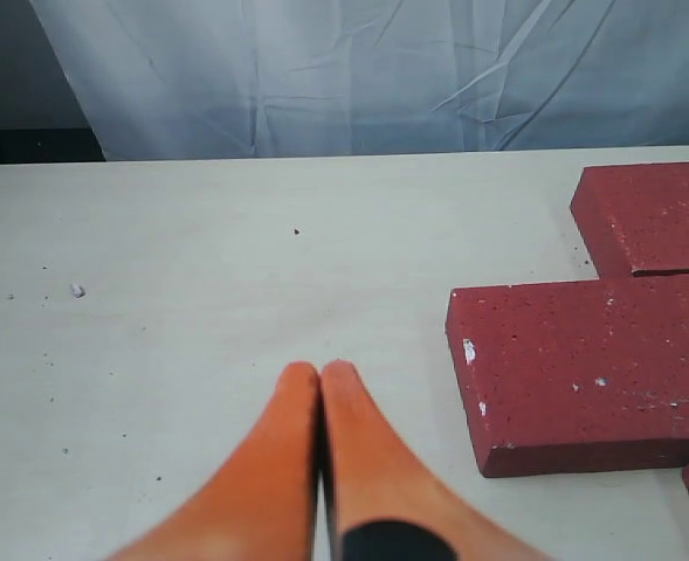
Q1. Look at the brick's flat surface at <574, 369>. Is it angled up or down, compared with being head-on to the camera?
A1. up

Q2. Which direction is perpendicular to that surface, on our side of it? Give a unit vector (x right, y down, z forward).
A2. (-0.02, -0.63, -0.78)

